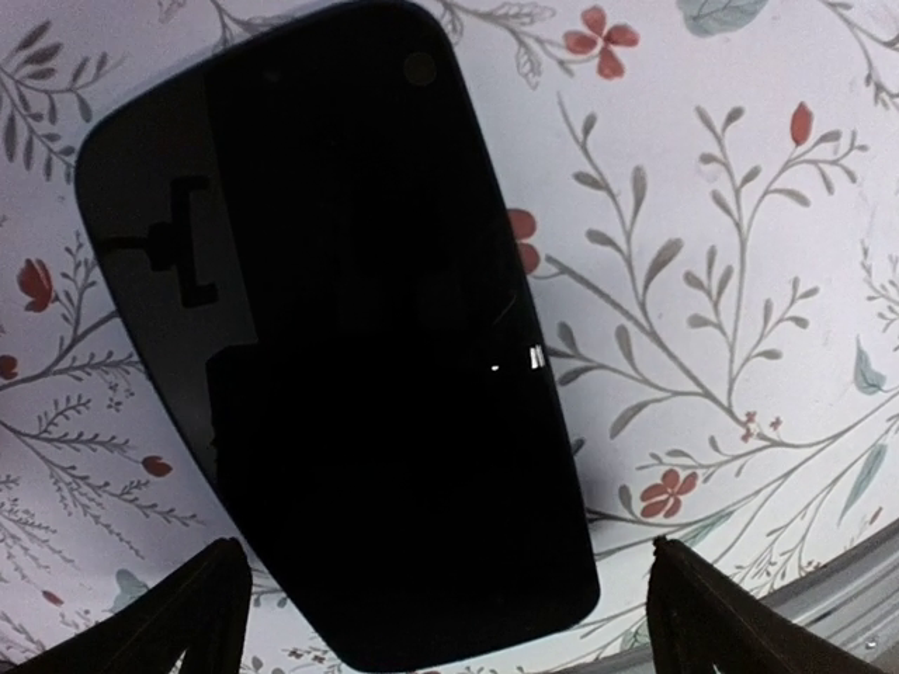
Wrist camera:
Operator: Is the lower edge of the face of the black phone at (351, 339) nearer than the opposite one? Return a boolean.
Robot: False
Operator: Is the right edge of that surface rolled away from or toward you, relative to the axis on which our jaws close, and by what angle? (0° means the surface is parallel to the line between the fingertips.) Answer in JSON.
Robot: {"direction": "away", "degrees": 7}
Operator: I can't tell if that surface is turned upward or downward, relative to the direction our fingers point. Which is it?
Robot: Up.
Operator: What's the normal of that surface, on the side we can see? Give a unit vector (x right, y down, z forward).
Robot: (0.13, 0.28, -0.95)
